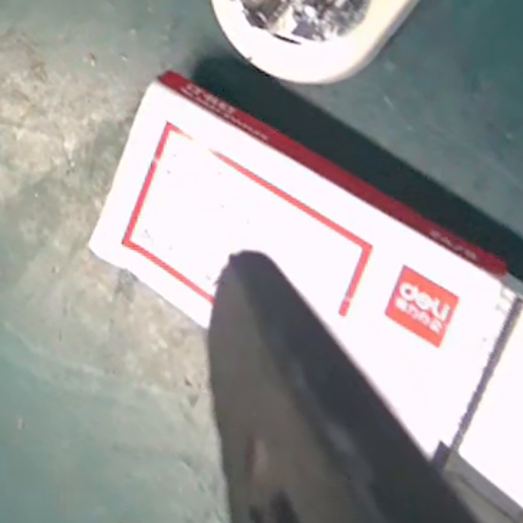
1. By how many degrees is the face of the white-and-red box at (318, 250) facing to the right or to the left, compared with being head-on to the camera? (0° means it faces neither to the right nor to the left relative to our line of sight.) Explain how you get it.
Normal (right, down, forward): (-0.20, 0.25, -0.95)
Result: 9° left.
